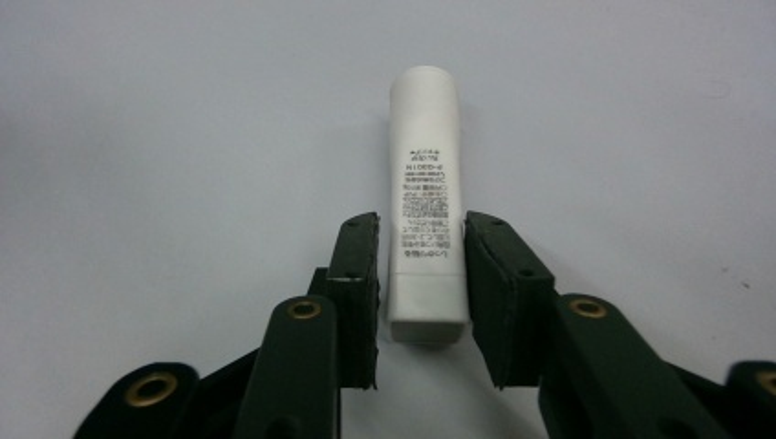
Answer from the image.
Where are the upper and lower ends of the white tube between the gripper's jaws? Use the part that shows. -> (418, 66) and (432, 343)
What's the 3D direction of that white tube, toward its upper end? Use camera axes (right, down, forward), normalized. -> (0.01, -0.86, 0.51)
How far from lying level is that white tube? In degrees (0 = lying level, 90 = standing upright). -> 4 degrees
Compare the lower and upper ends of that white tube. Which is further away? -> upper
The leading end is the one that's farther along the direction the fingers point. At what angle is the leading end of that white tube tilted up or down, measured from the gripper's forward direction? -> 41 degrees up
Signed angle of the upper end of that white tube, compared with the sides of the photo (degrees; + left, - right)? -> 3
